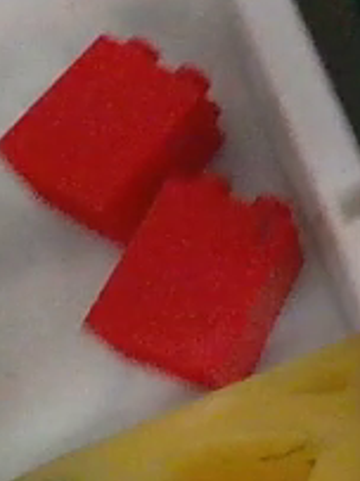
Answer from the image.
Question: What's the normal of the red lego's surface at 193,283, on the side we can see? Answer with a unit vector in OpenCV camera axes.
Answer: (-0.21, -0.28, -0.94)

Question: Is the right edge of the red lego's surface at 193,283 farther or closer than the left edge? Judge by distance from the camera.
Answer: closer

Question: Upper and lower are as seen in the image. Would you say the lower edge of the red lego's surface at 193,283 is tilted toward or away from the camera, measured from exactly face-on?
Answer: toward the camera

